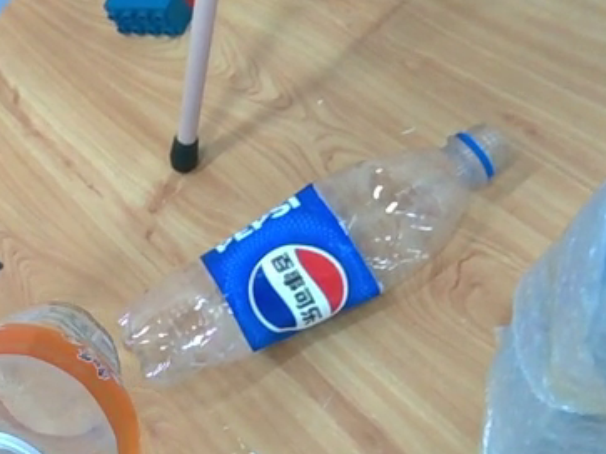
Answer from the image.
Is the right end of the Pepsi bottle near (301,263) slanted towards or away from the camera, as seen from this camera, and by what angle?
away from the camera by 7 deg
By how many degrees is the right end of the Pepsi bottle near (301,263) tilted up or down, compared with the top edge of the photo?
up by 30 deg
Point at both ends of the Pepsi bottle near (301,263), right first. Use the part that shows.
(507,142) and (133,360)
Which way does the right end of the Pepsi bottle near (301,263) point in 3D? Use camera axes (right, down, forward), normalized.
(0.85, -0.51, 0.13)
